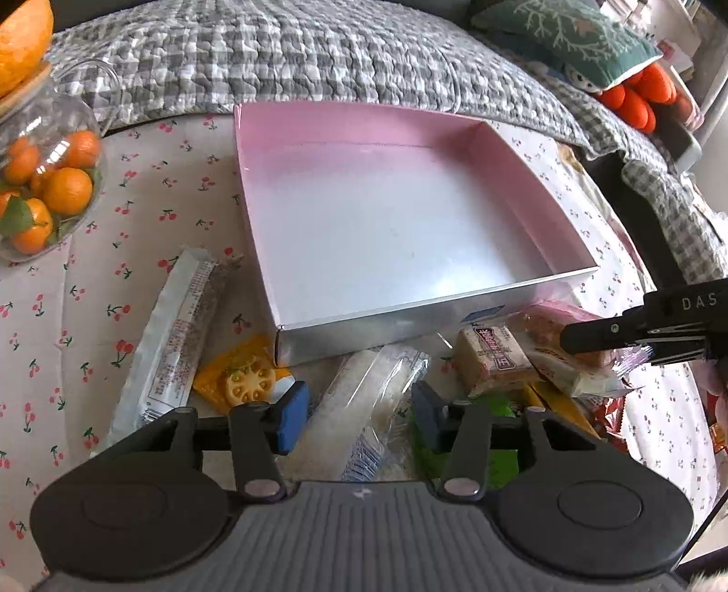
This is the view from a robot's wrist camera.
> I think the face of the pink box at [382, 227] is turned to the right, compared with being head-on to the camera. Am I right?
yes
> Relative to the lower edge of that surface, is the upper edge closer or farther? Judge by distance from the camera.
farther
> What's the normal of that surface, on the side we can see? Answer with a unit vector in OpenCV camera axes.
(0.24, -0.50, -0.83)
